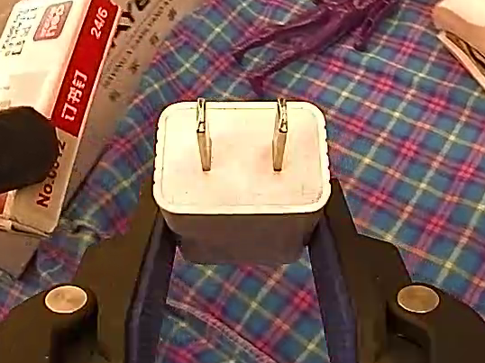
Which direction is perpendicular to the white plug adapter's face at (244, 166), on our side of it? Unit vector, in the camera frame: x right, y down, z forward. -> (-0.02, -0.42, -0.91)
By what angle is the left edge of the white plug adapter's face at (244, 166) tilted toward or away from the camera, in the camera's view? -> 1 deg away
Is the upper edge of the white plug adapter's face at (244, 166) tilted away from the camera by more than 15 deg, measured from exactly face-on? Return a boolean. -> true
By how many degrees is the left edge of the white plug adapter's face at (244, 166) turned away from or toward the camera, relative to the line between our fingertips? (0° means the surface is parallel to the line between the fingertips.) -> 2 deg away
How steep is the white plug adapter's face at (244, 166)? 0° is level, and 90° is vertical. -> 19 deg
